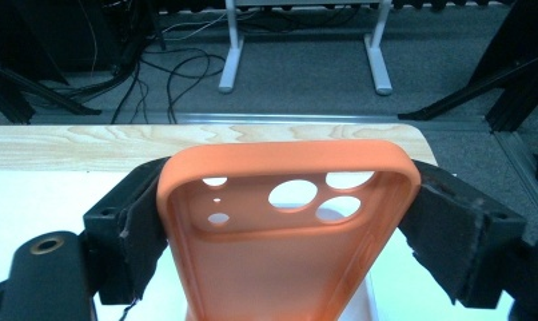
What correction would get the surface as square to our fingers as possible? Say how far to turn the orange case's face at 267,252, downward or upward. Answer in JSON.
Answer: {"turn": "up", "degrees": 20}
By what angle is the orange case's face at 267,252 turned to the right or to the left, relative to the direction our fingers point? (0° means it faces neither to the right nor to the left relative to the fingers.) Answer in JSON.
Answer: {"direction": "right", "degrees": 4}
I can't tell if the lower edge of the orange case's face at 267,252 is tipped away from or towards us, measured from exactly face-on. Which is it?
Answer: Away
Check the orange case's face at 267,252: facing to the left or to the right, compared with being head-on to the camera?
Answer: Right
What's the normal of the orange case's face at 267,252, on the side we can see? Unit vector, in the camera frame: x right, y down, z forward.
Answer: x=0.10, y=0.61, z=-0.79
